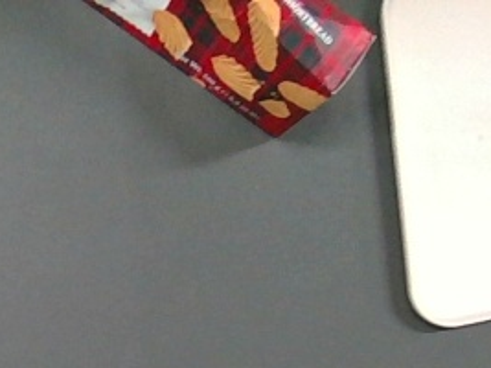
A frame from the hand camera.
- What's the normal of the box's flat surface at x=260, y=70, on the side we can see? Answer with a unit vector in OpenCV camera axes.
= [-0.58, 0.72, -0.39]
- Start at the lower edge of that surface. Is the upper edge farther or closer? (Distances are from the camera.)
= closer
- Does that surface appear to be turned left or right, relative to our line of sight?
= left
